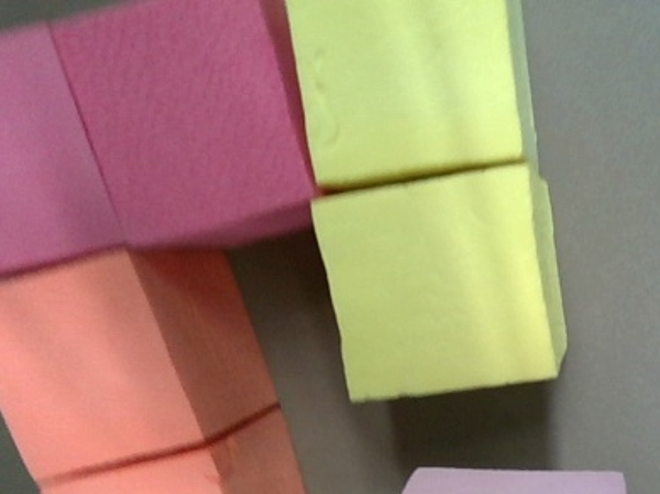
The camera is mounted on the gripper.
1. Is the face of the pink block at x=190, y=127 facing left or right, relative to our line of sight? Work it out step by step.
Normal (right, down, forward): x=-0.35, y=0.03, z=-0.94
Result: left
